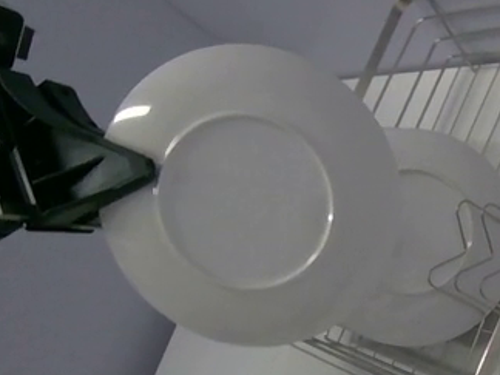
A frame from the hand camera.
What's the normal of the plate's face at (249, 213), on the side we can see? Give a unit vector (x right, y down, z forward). (-0.10, -0.02, -0.99)
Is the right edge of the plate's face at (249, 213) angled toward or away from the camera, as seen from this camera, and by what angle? toward the camera by 6 degrees
